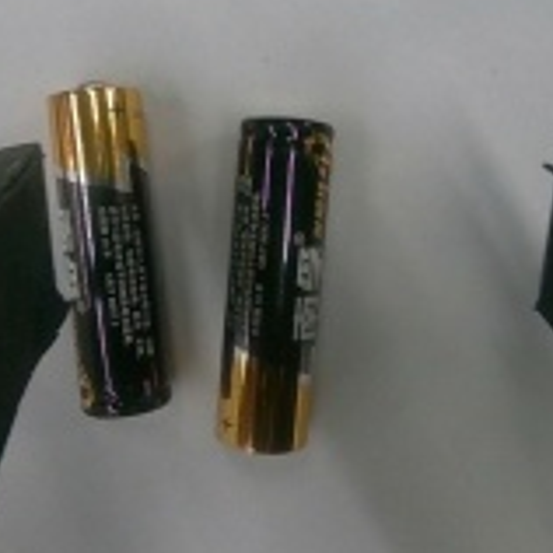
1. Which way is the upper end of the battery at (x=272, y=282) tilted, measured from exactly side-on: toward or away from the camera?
toward
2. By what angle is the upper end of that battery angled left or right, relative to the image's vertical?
4 degrees right
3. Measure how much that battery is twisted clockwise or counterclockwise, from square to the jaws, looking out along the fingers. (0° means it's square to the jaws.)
3 degrees clockwise
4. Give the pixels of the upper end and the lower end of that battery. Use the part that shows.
(x=283, y=118) and (x=261, y=453)
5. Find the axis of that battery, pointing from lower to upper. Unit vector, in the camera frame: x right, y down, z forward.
x=0.07, y=-0.98, z=-0.16
